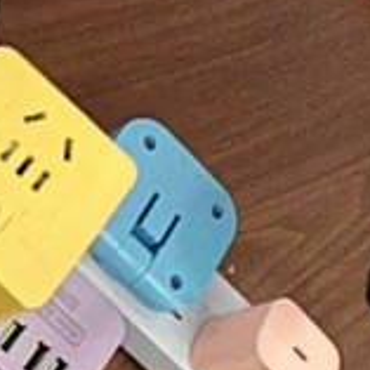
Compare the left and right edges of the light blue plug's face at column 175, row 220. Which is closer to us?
The left edge.
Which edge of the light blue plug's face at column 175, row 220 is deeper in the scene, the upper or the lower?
The upper edge.
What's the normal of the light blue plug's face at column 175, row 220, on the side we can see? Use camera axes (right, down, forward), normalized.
x=0.58, y=-0.24, z=-0.78
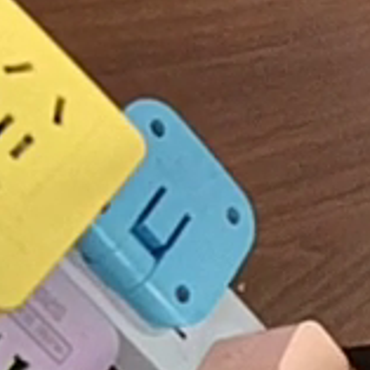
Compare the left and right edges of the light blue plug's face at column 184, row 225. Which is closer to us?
The left edge.
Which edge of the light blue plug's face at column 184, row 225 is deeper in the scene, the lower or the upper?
The upper edge.
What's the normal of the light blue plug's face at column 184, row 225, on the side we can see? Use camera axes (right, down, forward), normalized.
x=0.60, y=-0.23, z=-0.76
